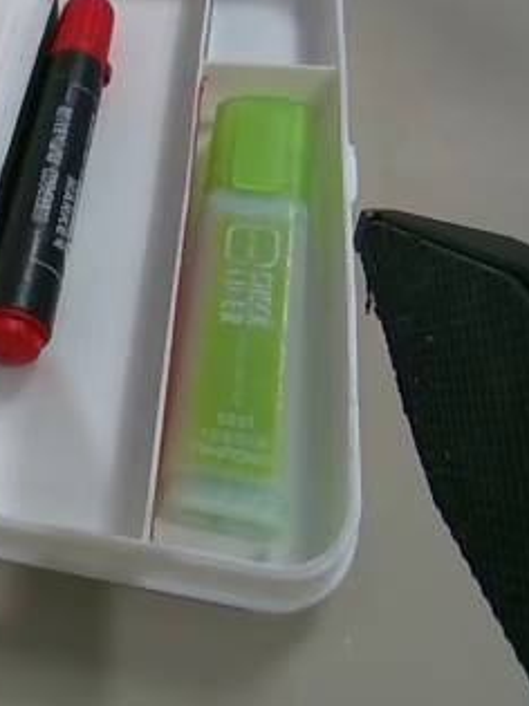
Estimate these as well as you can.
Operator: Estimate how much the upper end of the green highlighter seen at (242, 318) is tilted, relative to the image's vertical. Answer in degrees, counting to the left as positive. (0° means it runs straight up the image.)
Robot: -6
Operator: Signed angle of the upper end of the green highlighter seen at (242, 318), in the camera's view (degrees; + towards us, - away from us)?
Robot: -32
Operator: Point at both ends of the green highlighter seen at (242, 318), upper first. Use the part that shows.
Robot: (265, 97) and (217, 551)
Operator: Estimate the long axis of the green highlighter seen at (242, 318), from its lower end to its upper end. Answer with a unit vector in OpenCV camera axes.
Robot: x=0.10, y=-0.87, z=0.48
